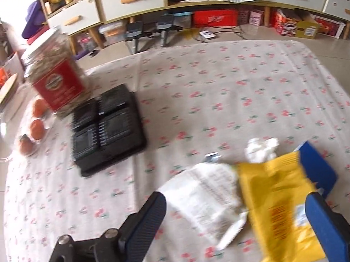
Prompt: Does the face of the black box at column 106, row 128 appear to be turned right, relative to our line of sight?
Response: No

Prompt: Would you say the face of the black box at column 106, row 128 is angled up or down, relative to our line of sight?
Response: Up

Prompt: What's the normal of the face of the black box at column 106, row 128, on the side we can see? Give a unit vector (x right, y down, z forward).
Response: (-0.19, -0.54, -0.82)

